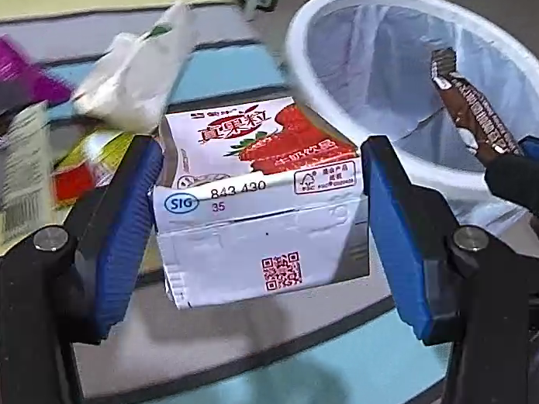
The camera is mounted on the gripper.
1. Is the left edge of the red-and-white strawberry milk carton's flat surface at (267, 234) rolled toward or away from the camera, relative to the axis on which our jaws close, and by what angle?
6 deg toward
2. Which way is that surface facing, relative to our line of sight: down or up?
down
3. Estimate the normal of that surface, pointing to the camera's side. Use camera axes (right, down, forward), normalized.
x=0.14, y=0.49, z=-0.86
